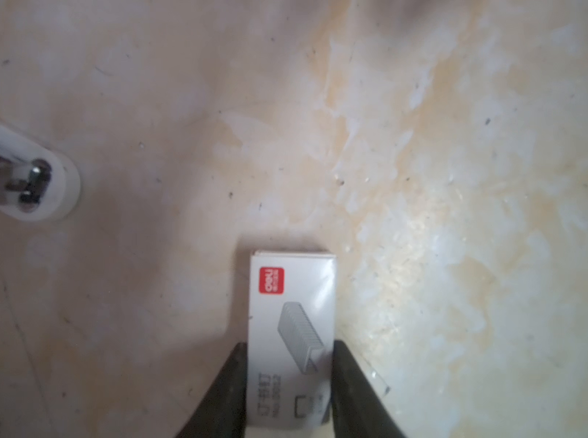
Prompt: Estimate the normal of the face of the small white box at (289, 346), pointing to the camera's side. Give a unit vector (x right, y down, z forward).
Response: [0.04, 0.01, -1.00]

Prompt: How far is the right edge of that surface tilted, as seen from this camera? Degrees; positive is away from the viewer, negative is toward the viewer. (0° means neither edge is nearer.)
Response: 2

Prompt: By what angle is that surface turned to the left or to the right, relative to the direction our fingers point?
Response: 1 degree right

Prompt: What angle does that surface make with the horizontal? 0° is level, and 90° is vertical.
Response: 1 degree

